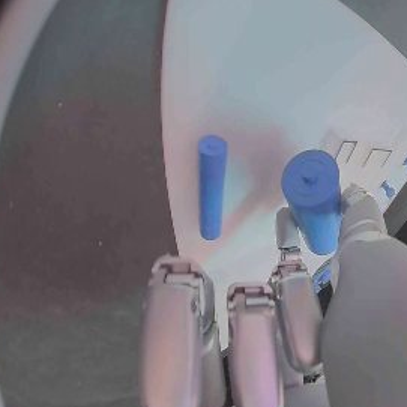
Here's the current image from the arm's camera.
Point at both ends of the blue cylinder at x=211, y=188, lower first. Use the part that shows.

x=210, y=239 and x=215, y=136

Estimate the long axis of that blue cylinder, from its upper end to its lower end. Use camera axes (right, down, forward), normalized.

x=0.01, y=0.76, z=0.66

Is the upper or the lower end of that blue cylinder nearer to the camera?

upper

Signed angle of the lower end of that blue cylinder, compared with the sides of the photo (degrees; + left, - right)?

3

